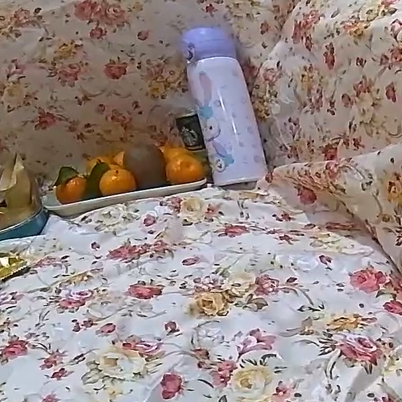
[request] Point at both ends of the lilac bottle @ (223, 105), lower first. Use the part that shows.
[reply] (242, 186) and (199, 27)
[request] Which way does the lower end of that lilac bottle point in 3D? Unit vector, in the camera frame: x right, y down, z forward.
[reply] [0.18, 0.98, -0.02]
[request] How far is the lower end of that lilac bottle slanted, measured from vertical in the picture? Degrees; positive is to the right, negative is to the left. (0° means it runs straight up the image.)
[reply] 15
